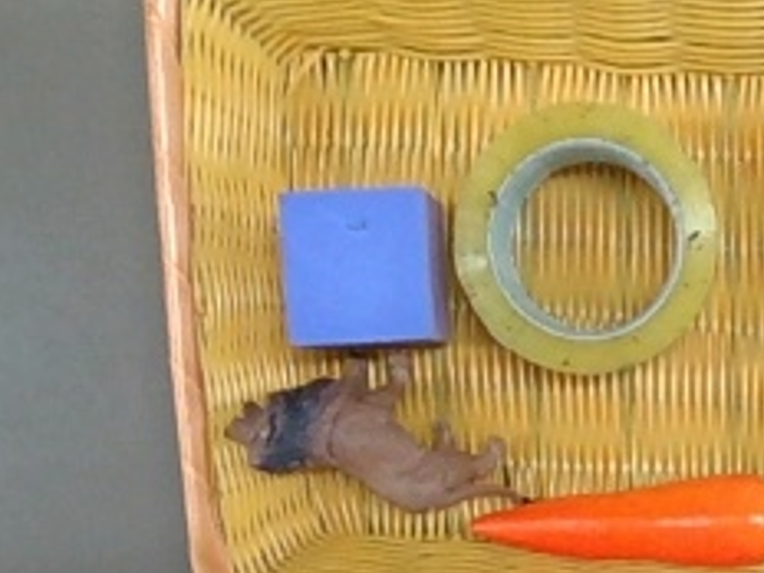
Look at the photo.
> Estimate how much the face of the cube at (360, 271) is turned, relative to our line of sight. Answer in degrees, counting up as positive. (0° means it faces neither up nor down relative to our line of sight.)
4
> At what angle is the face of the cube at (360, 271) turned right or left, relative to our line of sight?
11° left
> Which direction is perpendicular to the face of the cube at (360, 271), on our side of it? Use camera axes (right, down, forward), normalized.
[-0.18, -0.07, -0.98]
